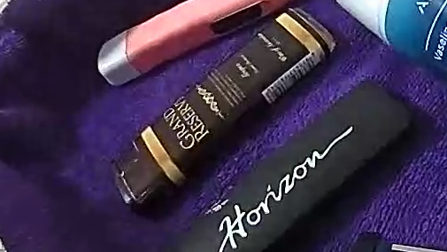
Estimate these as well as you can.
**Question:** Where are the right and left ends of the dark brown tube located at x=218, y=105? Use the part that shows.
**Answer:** x=320, y=20 and x=121, y=196

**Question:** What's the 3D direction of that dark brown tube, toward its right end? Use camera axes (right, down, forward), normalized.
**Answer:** x=0.76, y=-0.65, z=0.01

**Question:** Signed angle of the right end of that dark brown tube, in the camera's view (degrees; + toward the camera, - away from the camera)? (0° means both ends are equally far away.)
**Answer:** -2

